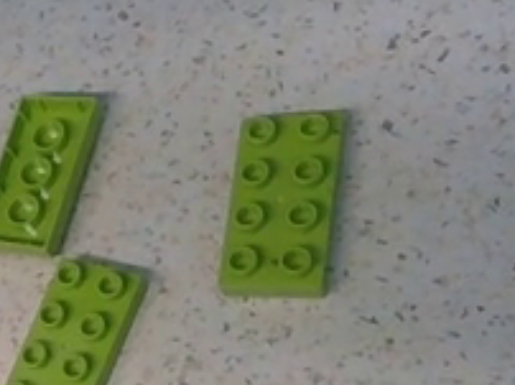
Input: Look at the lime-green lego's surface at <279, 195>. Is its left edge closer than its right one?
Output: No.
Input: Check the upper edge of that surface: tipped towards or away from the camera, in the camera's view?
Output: Away.
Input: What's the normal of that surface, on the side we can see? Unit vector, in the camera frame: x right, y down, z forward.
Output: (-0.15, -0.44, -0.89)
